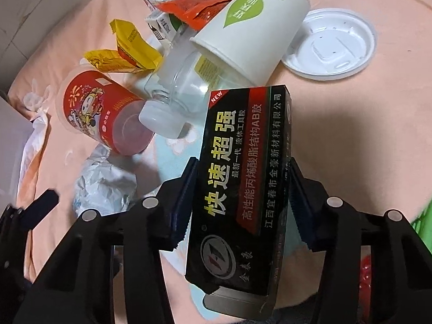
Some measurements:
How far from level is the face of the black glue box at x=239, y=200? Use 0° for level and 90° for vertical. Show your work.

Normal (right, down, forward): x=-0.39, y=-0.19, z=-0.90
Up: x=-0.43, y=-0.33, z=-0.84
Result: 9 degrees

